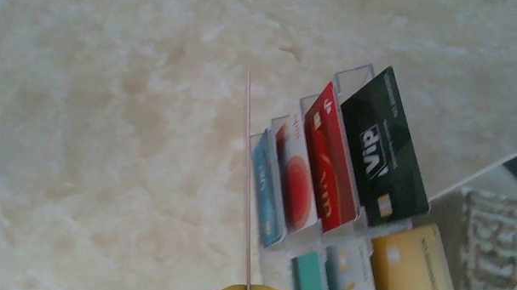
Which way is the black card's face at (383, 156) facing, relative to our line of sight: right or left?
left
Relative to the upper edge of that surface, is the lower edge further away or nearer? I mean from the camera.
nearer
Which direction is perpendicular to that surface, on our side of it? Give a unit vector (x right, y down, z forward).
x=-0.88, y=-0.12, z=-0.46
